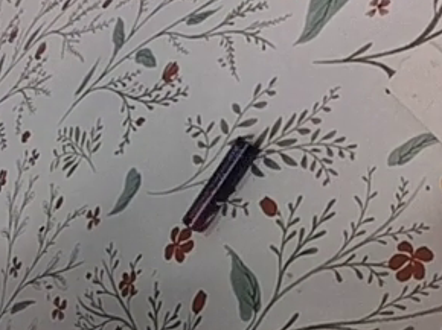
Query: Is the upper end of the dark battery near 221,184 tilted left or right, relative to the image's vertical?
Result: right
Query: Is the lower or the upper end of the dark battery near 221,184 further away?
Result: lower
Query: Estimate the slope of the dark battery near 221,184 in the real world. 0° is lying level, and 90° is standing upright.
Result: 0 degrees
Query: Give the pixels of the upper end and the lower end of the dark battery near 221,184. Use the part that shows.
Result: 252,141 and 189,228
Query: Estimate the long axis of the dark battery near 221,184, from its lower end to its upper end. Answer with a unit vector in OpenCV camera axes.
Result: x=0.57, y=-0.80, z=-0.16
